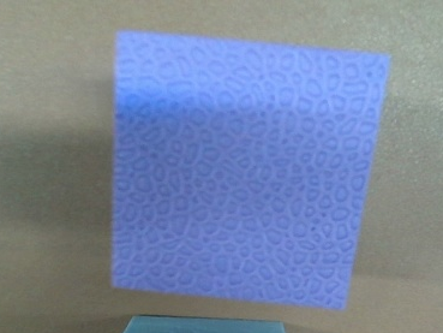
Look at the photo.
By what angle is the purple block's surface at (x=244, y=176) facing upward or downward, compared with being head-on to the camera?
downward by 5°

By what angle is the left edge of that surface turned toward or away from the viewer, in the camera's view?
away from the viewer by 1°

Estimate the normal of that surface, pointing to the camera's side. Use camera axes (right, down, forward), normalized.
x=-0.06, y=0.07, z=-1.00

